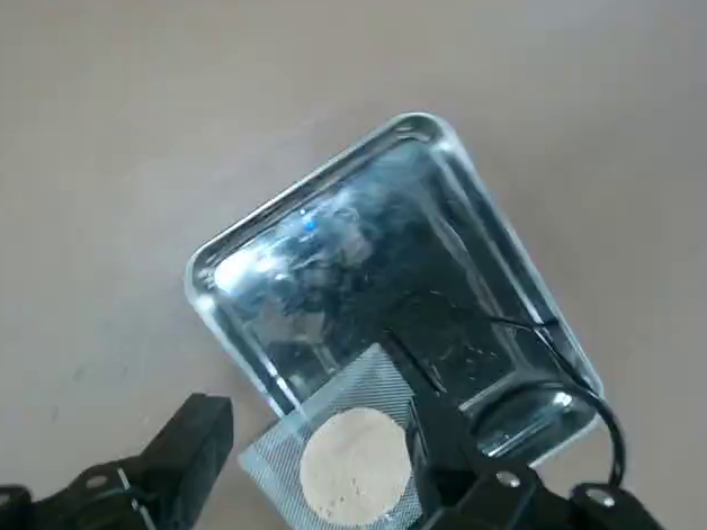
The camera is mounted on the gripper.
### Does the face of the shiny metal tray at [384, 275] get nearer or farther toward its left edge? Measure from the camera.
Nearer

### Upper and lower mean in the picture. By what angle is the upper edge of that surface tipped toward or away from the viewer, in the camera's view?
Toward by 8 degrees

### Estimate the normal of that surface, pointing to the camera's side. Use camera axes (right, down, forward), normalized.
[0.07, 0.11, -0.99]

